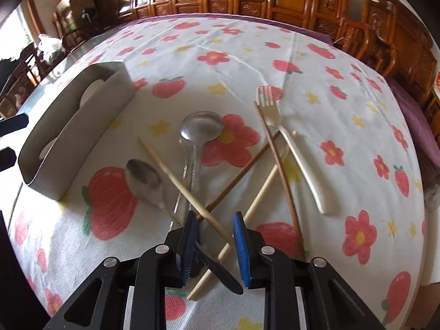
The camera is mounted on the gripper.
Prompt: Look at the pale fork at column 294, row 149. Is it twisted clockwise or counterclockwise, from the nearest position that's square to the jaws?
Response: Counterclockwise

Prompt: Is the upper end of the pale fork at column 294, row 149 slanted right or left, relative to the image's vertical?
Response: Left

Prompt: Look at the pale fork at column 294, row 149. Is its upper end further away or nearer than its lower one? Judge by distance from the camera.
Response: Further away

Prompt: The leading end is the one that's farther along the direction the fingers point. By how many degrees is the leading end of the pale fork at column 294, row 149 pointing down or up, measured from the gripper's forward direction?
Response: Up by 49°

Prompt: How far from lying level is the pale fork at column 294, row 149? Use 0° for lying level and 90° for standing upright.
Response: 1°

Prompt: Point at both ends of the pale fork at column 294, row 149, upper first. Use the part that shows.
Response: column 254, row 89 and column 327, row 213

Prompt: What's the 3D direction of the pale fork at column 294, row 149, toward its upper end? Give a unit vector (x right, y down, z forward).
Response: [-0.31, -0.83, 0.46]

